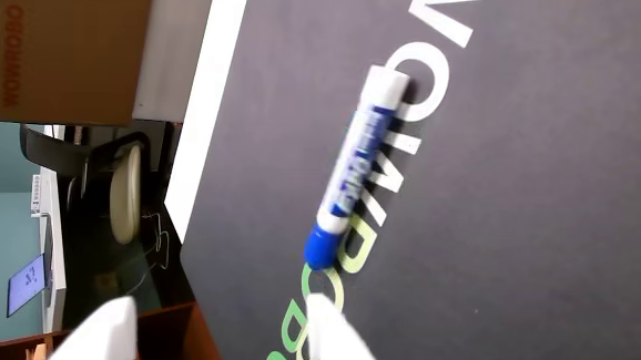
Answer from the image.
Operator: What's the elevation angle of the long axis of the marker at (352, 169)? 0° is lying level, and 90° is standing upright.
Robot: 1 degree
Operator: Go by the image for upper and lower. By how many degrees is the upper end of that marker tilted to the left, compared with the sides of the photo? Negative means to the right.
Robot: -22
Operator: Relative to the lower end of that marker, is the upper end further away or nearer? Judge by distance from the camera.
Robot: nearer
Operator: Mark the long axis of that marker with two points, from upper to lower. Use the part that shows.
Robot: (393, 69) and (312, 269)
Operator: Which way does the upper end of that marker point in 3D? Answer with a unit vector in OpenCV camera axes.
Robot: [0.33, -0.86, -0.38]
